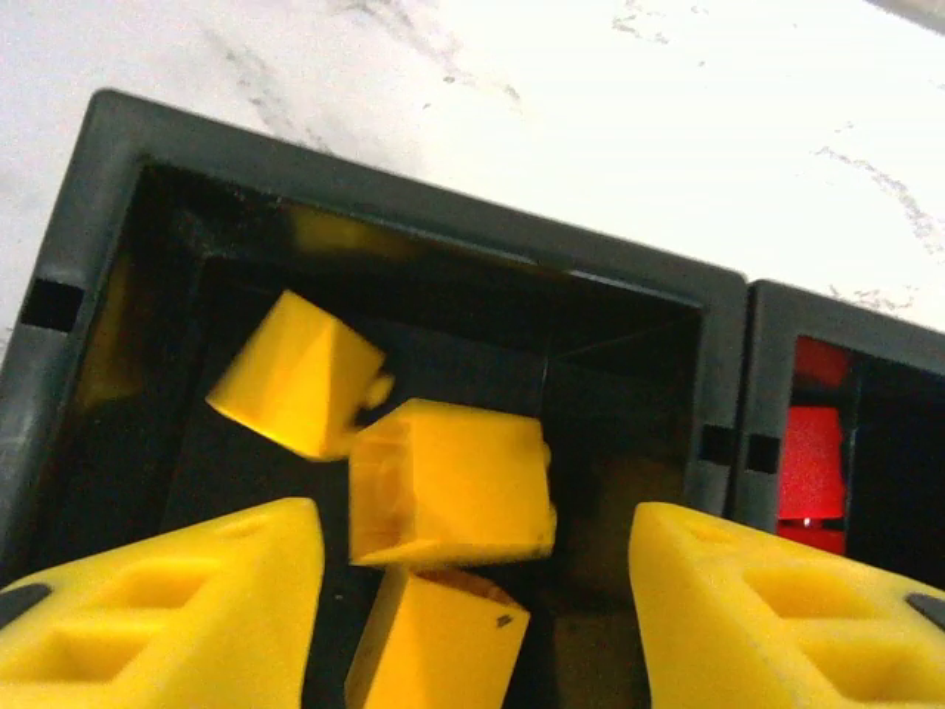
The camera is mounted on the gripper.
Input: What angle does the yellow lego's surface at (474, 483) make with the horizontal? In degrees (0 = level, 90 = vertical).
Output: 20°.
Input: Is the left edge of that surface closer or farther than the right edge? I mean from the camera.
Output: Closer.
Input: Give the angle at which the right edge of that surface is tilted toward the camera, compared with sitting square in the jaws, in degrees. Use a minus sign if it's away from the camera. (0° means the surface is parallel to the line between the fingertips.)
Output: -32
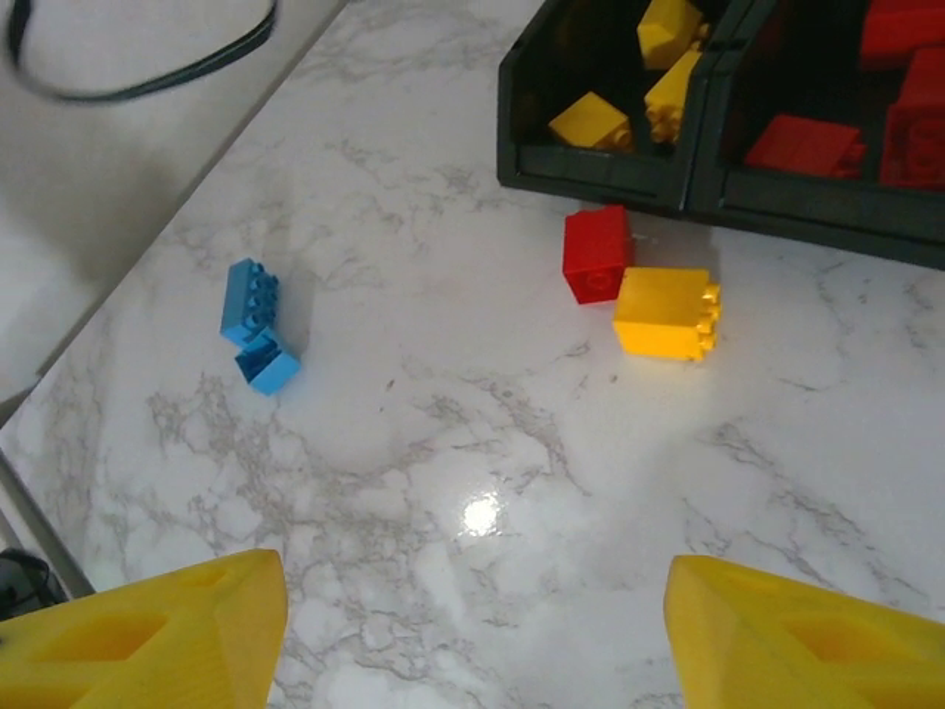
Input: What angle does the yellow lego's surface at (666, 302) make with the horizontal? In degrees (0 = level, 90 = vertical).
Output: 1°.
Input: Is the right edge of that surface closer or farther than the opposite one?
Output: Closer.
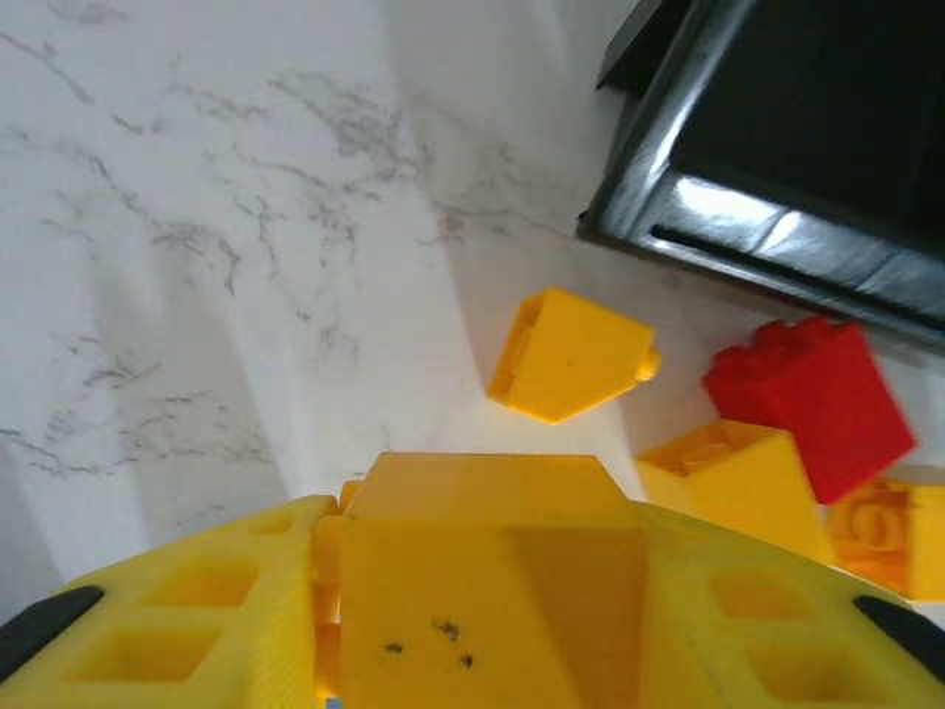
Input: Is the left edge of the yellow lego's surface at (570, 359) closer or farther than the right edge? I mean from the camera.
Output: Closer.
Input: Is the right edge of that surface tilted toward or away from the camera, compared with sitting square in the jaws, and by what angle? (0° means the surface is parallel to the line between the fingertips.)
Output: Away by 8°.
